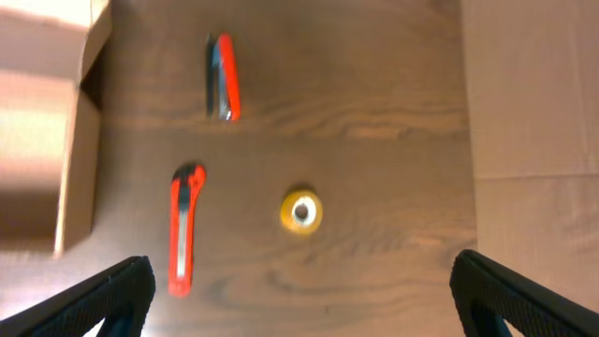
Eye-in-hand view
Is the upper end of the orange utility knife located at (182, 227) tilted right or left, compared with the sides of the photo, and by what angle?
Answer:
Right by 3 deg
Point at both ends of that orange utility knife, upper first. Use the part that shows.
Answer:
(186, 163) and (178, 296)
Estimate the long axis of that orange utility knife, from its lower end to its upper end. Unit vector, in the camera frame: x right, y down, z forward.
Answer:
x=0.04, y=-1.00, z=0.05
